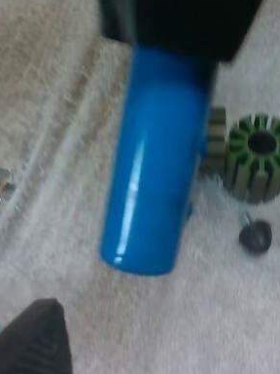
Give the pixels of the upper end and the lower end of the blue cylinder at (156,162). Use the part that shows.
(174,52) and (138,274)
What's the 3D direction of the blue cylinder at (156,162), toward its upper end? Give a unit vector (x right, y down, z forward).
(0.14, -0.92, -0.35)
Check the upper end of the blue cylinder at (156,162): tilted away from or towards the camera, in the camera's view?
Towards the camera
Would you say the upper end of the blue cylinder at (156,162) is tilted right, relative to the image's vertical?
Yes
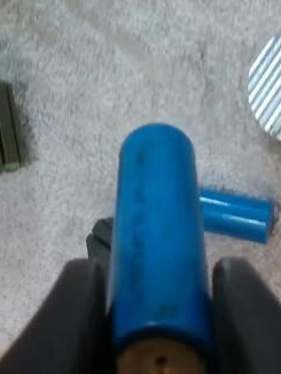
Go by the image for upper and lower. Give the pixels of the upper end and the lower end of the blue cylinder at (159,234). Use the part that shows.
(158,124) and (159,351)
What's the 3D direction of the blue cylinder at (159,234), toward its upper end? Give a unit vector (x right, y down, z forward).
(0.02, -0.52, 0.85)
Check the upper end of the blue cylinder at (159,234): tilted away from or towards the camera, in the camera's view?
Away from the camera
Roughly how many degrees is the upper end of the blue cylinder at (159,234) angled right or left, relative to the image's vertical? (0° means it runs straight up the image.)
0 deg
